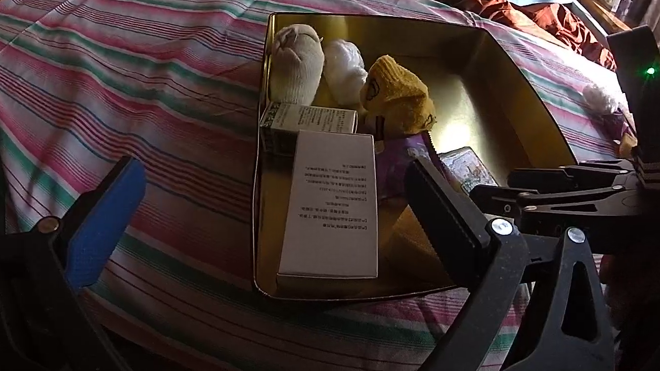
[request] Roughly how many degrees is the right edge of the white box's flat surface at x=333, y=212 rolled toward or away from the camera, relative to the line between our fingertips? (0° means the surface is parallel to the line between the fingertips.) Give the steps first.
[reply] Normal (right, down, forward): (0.15, -0.50, -0.85)
Line between the fingertips: (0.98, -0.03, 0.19)
Result: 0°
